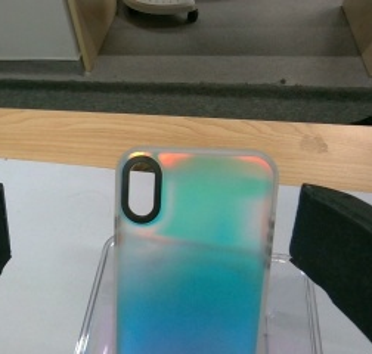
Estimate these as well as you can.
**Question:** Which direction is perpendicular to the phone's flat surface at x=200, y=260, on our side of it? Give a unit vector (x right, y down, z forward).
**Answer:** x=0.00, y=0.10, z=-0.99

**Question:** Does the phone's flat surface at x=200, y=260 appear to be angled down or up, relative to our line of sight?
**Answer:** Down.

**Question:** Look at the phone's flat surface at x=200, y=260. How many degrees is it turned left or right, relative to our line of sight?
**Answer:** 2 degrees right.

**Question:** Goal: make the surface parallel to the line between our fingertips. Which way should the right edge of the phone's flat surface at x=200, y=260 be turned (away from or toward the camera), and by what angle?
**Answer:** Turn it 12 degrees away from the camera.

